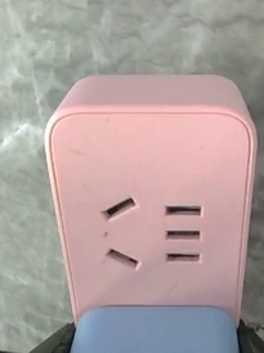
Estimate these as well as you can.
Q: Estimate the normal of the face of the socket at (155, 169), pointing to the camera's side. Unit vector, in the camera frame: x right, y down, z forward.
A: [-0.09, 0.44, -0.89]
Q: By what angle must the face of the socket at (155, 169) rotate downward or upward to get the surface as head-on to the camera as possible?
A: Turn it up by 26°
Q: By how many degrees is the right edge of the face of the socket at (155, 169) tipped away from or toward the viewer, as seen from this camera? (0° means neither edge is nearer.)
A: Toward by 3°
